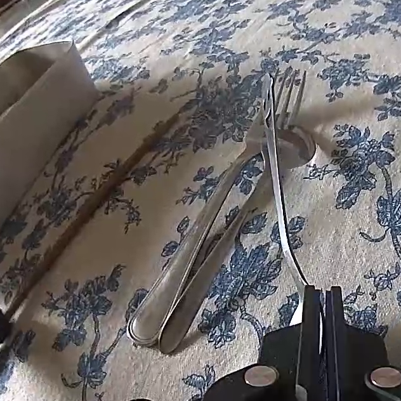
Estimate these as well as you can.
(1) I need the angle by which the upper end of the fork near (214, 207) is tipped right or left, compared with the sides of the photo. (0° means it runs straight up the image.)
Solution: 32° right
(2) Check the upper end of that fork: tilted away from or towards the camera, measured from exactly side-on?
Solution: away
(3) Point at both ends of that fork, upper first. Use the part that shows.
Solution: (302, 74) and (136, 344)
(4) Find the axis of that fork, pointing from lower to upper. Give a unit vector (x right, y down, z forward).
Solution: [0.49, -0.75, 0.43]
